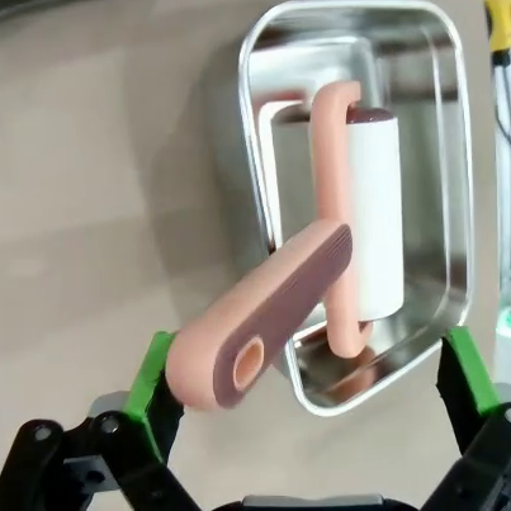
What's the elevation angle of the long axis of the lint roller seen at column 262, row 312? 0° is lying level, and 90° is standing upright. 32°
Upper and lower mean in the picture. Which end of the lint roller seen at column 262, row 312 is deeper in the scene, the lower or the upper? The upper end
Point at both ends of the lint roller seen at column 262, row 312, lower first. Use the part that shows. column 178, row 399 and column 344, row 223
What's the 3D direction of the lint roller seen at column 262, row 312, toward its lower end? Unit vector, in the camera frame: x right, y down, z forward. (-0.47, 0.39, -0.79)
